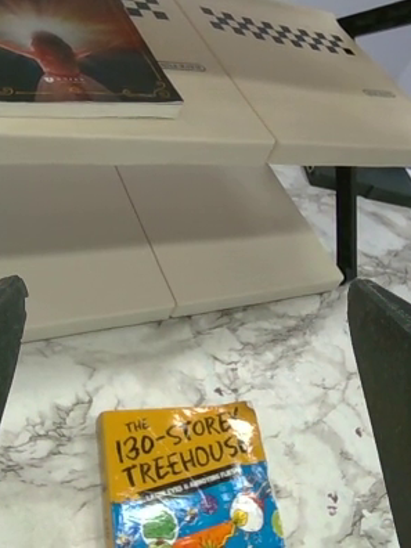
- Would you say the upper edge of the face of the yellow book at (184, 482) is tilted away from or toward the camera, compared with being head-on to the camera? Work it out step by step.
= Normal (right, down, forward): x=0.34, y=-0.58, z=-0.74
Result: Away from the camera
